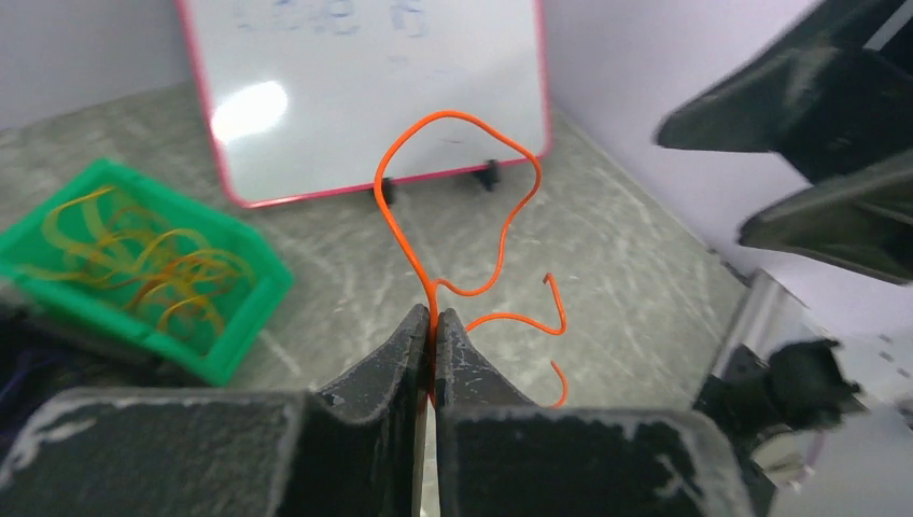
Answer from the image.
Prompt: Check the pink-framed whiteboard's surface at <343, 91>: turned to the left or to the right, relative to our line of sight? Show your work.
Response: Normal (right, down, forward): [0.48, 0.16, -0.87]
Result: right

